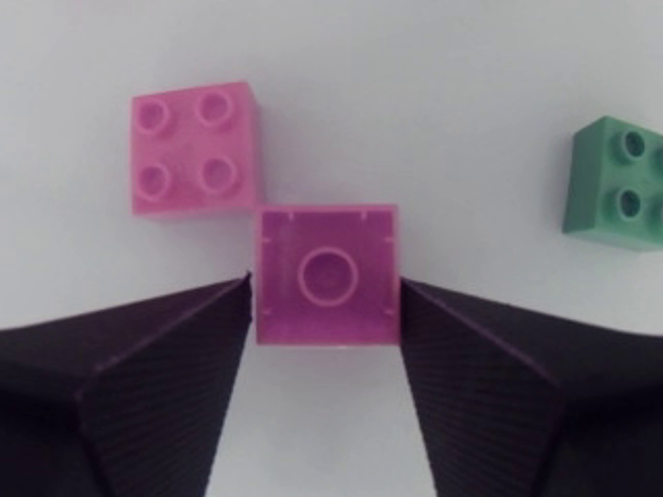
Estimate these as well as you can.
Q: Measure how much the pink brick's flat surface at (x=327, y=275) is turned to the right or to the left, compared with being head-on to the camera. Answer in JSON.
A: {"direction": "left", "degrees": 2}
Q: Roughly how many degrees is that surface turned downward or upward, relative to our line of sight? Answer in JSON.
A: {"direction": "down", "degrees": 8}
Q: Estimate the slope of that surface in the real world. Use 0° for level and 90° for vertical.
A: 6 deg.
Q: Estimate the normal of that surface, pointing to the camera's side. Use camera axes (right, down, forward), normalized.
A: [-0.02, 0.08, -1.00]
